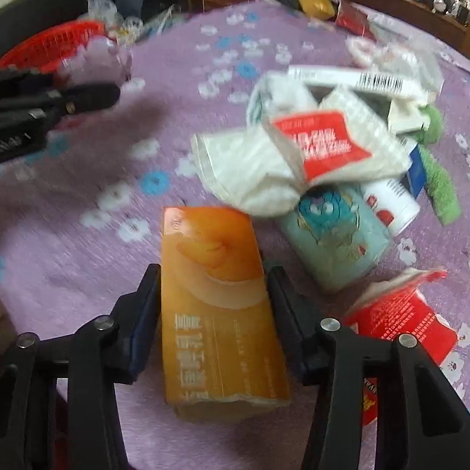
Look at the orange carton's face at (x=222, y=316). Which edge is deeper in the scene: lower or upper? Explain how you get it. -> Normal (right, down, forward): x=0.13, y=-0.63, z=-0.76
Result: the upper edge
